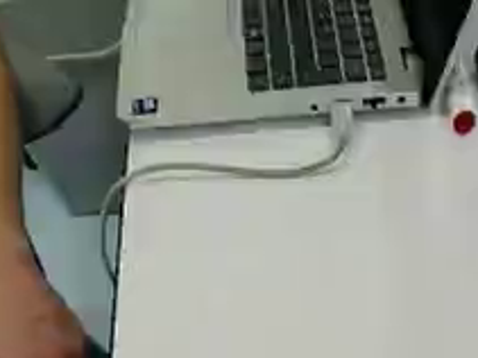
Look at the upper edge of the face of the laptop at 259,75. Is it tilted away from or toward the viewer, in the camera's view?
Away
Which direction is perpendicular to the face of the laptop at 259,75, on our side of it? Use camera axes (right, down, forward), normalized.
[-0.16, -0.81, -0.57]
